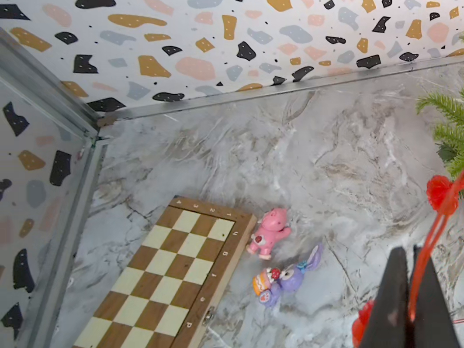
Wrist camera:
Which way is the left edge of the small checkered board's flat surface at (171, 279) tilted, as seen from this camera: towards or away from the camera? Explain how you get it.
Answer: Normal (right, down, forward): [-0.31, -0.45, -0.84]
Result: Away
